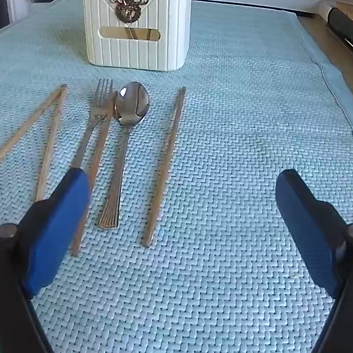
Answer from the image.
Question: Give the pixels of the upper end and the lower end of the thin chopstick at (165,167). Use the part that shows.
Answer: (184,86) and (145,246)

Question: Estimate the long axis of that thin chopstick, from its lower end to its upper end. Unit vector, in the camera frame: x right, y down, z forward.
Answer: (0.14, -0.72, 0.68)

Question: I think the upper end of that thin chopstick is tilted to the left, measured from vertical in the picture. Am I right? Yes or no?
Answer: No

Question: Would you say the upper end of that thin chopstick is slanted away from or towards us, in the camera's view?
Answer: Away

